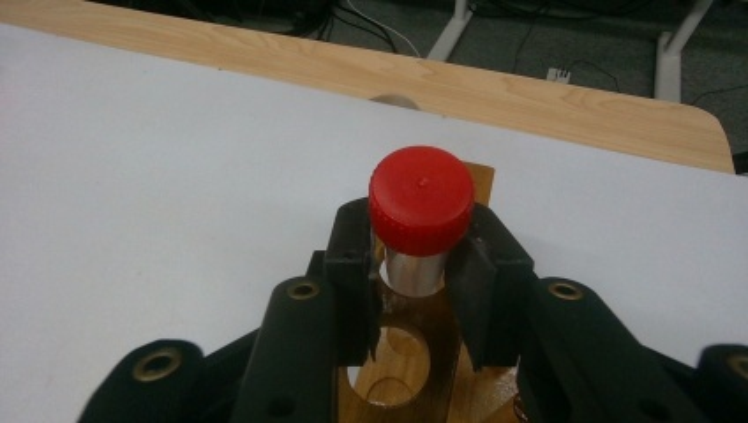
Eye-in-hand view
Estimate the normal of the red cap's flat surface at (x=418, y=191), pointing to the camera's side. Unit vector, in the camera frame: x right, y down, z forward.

(-0.02, -0.53, -0.85)

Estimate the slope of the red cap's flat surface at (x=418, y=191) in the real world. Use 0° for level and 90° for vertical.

4°.

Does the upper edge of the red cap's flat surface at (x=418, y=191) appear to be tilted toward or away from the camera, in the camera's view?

Away from the camera.

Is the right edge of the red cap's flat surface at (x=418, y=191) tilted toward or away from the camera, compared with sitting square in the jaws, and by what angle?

2° toward the camera.

